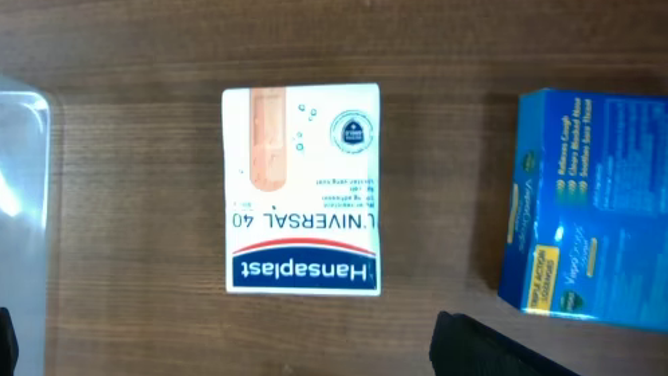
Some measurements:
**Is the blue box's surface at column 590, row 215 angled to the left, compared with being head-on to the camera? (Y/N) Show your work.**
Normal (right, down, forward): [0.08, -0.01, -1.00]
Result: N

